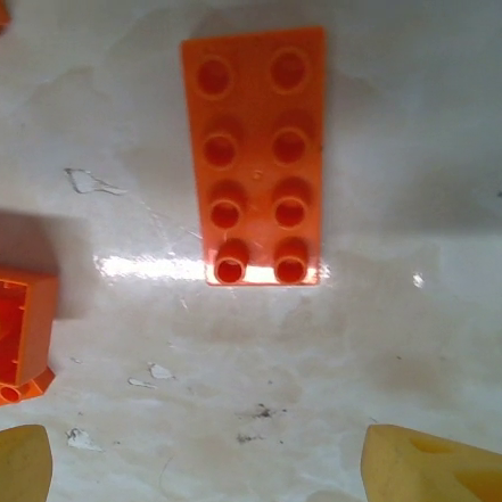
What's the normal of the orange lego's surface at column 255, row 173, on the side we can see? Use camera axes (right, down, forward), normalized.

x=-0.05, y=0.43, z=-0.90

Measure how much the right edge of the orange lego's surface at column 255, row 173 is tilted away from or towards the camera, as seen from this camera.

Towards the camera by 2 deg

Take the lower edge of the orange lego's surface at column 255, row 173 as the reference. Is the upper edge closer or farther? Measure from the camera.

Closer

